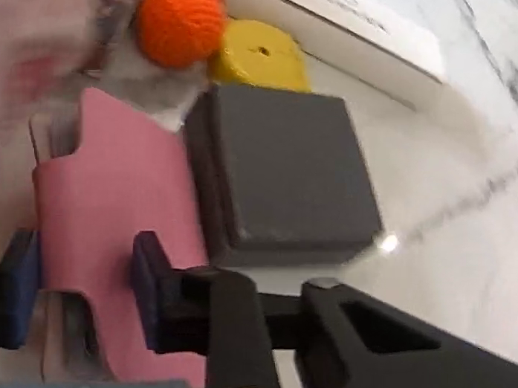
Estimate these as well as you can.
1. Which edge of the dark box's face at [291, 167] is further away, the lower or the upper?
Upper
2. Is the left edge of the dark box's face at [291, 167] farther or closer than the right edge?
Closer
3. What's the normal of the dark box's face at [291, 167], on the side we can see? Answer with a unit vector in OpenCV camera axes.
x=0.46, y=-0.44, z=-0.77
